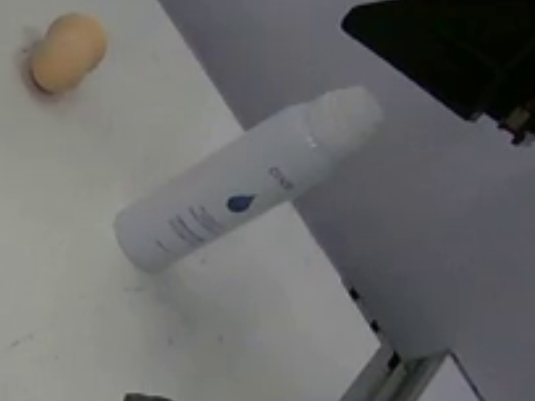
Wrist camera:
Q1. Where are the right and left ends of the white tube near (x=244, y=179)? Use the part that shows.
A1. (x=378, y=103) and (x=122, y=248)

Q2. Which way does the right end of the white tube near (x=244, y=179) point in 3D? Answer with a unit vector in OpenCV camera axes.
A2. x=0.80, y=-0.45, z=-0.40

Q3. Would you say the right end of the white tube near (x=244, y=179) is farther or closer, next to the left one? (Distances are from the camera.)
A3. closer

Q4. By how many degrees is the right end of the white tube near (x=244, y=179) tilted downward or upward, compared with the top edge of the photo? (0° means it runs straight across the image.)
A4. up by 30 degrees

